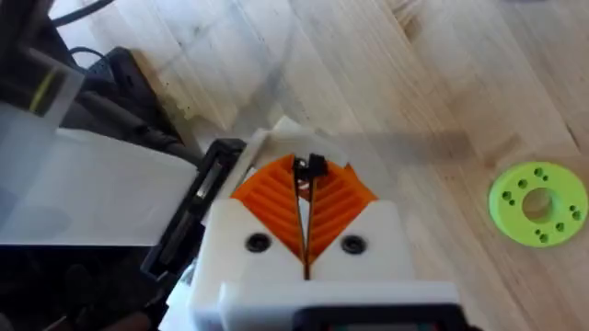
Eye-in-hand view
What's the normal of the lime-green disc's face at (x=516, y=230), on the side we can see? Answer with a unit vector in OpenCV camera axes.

x=-0.12, y=0.02, z=-0.99

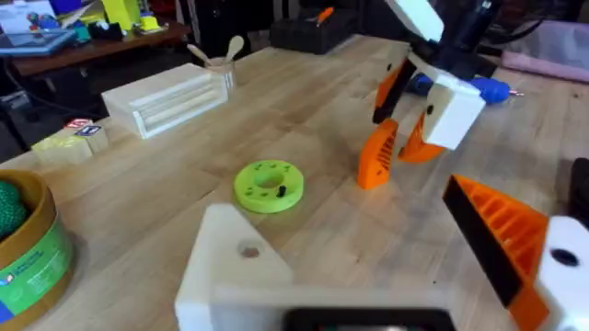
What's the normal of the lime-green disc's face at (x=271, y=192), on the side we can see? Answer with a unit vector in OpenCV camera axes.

x=-0.05, y=-0.80, z=-0.59

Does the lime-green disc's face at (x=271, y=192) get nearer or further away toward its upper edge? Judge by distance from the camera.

Further away.

